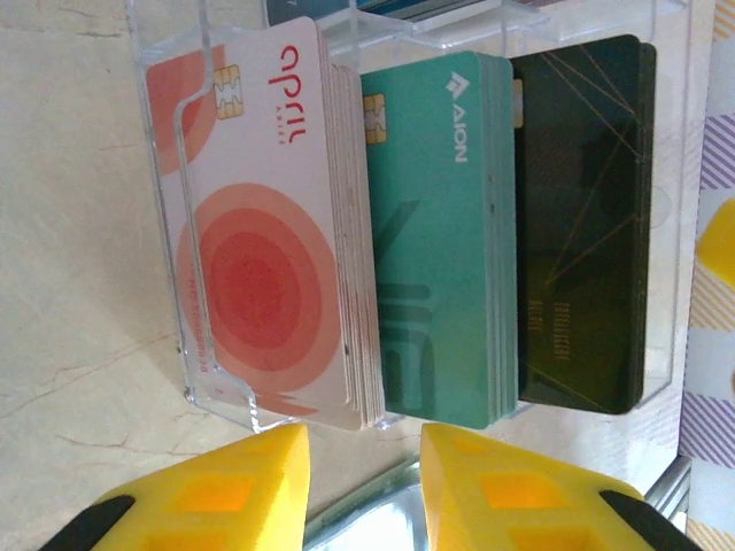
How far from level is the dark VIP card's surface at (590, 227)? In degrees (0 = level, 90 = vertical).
71°
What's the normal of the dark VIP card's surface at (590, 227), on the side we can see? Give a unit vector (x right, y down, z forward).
[-0.48, 0.15, -0.86]
